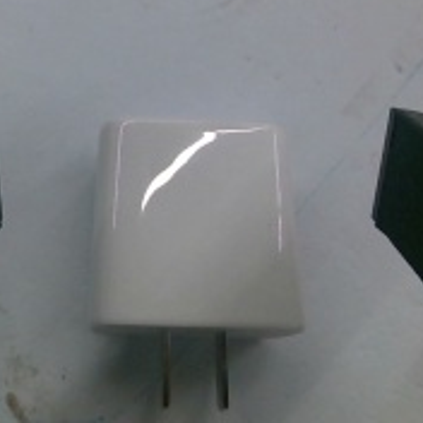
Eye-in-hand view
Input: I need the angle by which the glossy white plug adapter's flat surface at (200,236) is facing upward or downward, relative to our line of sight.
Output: 14° upward
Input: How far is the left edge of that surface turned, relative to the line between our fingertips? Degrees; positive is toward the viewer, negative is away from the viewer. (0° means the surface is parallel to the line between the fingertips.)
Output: 1
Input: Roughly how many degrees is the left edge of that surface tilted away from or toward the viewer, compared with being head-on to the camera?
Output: 7° toward the viewer
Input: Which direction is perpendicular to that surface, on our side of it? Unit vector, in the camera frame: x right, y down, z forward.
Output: (0.14, -0.28, -0.95)
